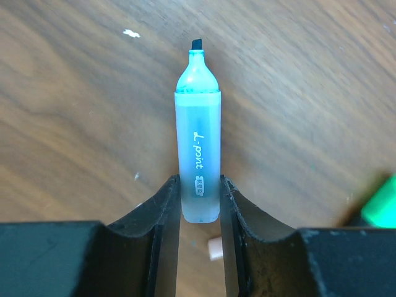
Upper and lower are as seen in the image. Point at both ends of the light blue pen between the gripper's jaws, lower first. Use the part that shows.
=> (201, 222) and (195, 39)
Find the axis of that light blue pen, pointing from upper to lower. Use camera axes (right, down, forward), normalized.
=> x=0.04, y=0.93, z=0.37
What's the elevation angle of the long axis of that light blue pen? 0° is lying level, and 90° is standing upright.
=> 4 degrees
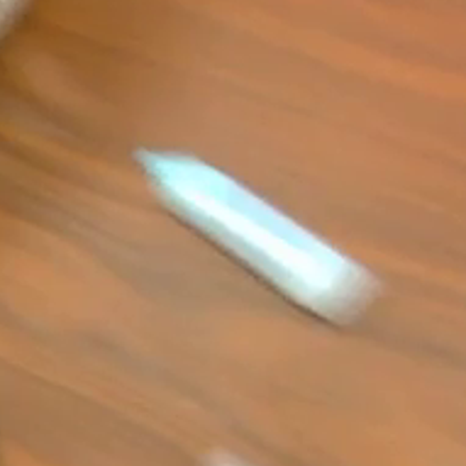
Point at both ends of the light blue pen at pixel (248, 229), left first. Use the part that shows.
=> (138, 151) and (363, 310)
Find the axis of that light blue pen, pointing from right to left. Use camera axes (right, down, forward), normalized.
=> x=-0.75, y=-0.58, z=0.32
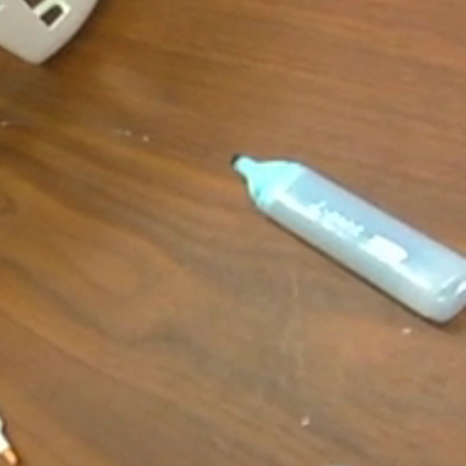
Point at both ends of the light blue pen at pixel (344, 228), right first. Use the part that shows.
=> (464, 306) and (237, 157)
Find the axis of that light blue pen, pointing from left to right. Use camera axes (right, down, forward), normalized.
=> x=0.67, y=0.56, z=-0.49
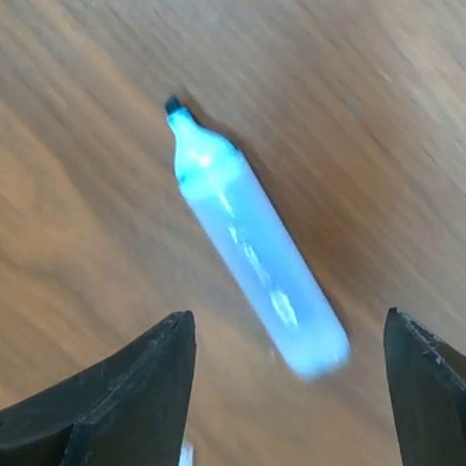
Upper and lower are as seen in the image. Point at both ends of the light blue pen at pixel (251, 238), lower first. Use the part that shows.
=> (329, 374) and (169, 97)
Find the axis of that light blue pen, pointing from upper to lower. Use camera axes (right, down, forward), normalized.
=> x=0.49, y=0.85, z=0.17
